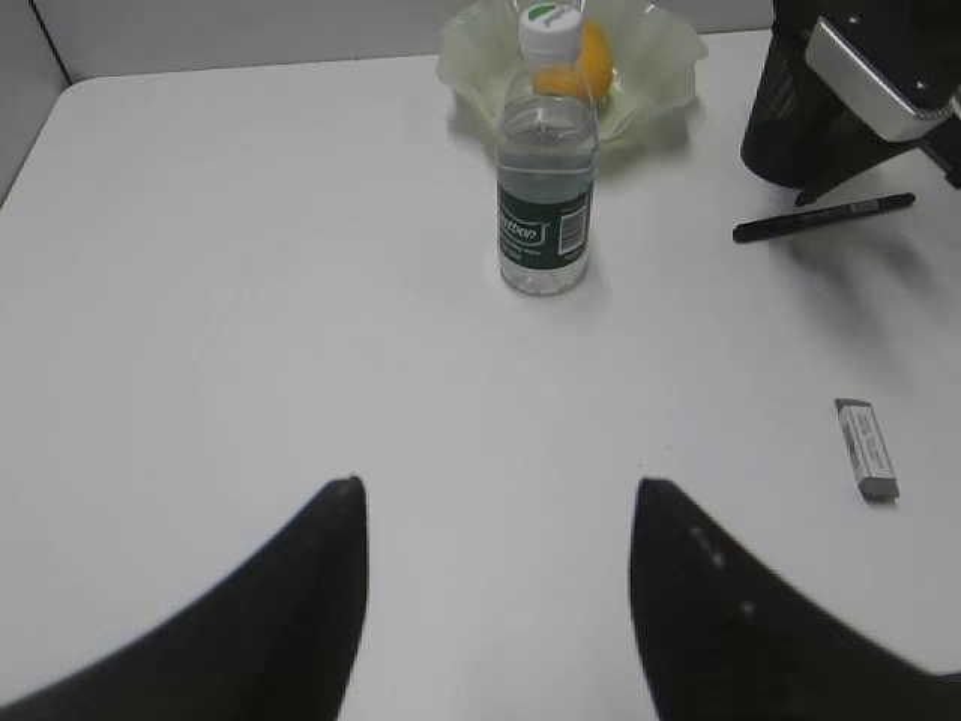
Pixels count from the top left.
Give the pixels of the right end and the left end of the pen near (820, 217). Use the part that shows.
(915, 198) and (733, 235)
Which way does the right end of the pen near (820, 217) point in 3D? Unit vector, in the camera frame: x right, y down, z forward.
(0.96, -0.21, 0.17)
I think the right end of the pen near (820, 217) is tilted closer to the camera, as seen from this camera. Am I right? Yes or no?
no
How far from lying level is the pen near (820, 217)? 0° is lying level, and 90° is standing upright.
1°
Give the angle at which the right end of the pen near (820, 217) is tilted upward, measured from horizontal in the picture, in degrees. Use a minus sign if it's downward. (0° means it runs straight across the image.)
12
